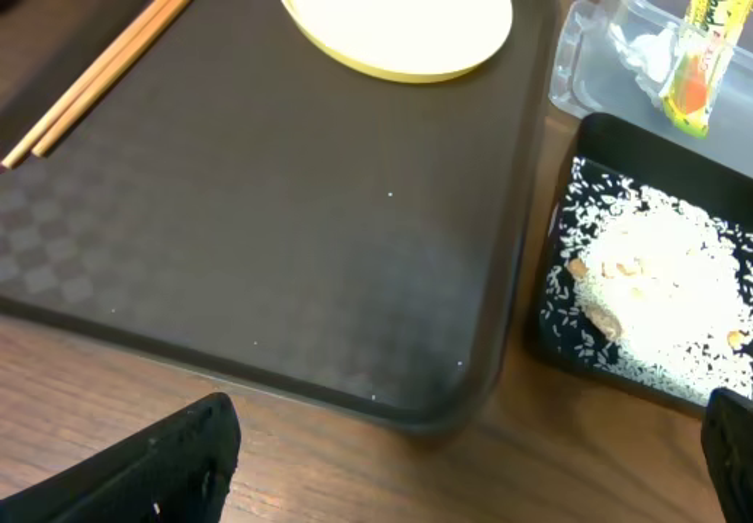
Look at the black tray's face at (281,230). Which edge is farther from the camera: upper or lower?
Upper
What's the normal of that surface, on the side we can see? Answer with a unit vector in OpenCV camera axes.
x=0.10, y=-0.39, z=-0.92
